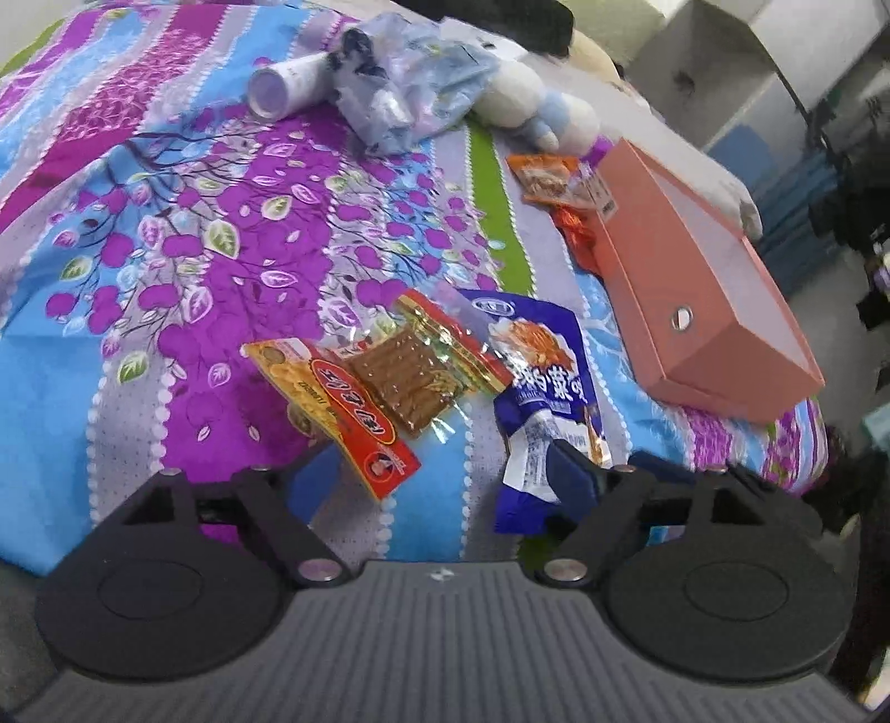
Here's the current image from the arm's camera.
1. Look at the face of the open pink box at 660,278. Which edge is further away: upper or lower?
Upper.
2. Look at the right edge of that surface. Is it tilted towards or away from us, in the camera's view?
Towards.
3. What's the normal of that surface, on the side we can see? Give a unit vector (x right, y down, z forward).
[-0.89, -0.22, -0.39]
